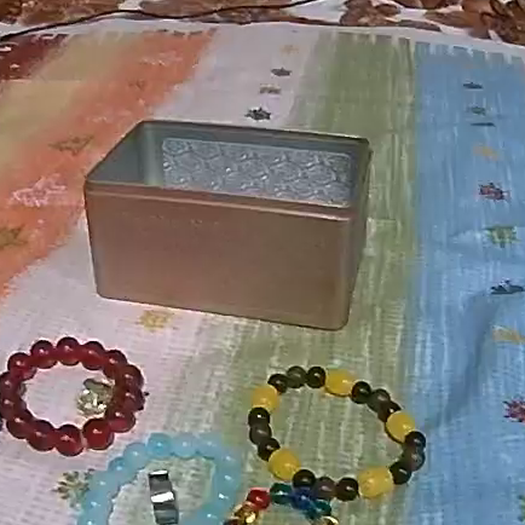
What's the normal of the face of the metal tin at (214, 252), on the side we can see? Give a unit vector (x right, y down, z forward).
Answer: x=-0.23, y=0.51, z=-0.83
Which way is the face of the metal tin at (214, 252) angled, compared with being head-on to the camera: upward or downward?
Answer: down
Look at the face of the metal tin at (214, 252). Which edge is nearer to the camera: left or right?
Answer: right
